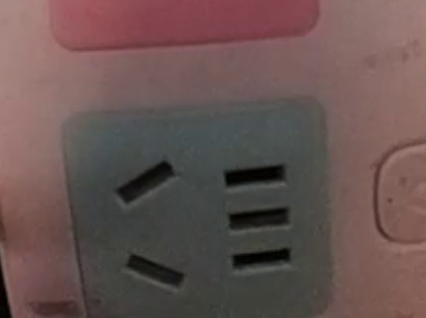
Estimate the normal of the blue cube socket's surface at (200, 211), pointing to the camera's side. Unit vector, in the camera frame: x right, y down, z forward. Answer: x=0.04, y=0.32, z=-0.95
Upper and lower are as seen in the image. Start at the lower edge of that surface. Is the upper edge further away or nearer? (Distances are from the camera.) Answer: Nearer
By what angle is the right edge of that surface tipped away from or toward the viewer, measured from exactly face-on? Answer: 2 degrees away
